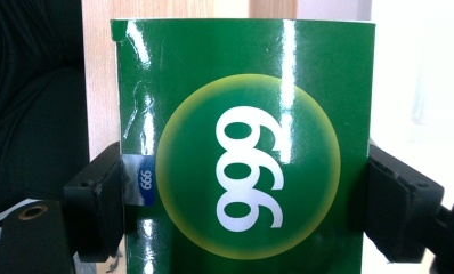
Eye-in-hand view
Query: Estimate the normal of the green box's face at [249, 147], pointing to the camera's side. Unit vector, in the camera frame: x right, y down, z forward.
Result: x=0.06, y=0.11, z=-0.99
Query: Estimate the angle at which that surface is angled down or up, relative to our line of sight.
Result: Down by 9°.
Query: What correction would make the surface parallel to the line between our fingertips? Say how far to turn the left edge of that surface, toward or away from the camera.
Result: Turn it away from the camera by 1°.
